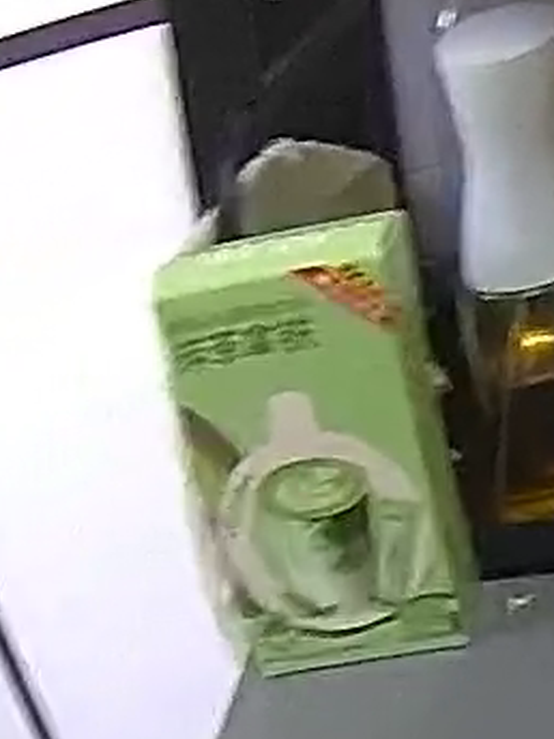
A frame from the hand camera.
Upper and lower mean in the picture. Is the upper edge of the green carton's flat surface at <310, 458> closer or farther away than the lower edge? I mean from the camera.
Closer
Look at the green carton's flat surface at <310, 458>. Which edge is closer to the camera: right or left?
The right edge
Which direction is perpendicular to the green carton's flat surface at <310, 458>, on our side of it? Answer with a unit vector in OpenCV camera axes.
(-0.27, 0.47, -0.84)
